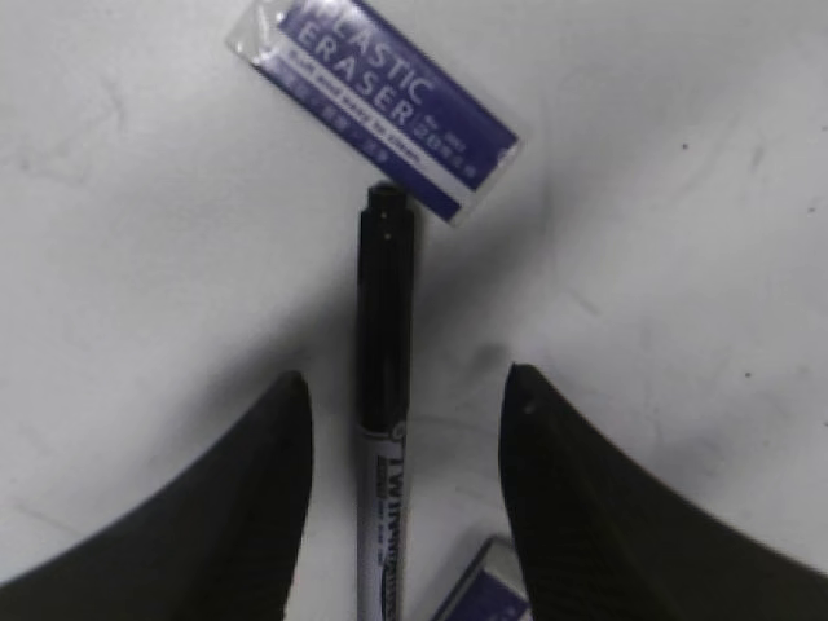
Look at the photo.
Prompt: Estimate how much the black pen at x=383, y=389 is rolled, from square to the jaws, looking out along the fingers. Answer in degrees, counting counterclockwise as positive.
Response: -1

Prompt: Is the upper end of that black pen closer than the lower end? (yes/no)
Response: Yes.

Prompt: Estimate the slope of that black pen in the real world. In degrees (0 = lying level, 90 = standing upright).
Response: 1 degree.

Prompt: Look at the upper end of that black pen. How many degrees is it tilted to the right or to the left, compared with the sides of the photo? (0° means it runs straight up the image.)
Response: To the right by 1 degree.

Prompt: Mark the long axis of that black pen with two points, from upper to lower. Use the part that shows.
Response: x=386, y=184 and x=379, y=620

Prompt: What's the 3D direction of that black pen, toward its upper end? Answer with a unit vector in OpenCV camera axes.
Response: (0.03, -0.92, -0.40)

